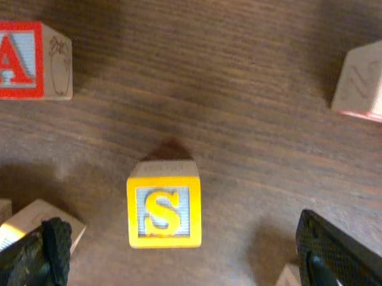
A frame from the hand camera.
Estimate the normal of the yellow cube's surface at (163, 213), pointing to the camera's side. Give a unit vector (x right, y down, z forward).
[0.05, 0.14, -0.99]
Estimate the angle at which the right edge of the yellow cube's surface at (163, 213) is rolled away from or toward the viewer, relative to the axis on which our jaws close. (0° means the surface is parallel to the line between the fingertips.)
Toward by 1°
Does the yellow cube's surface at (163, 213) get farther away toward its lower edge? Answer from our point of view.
Yes
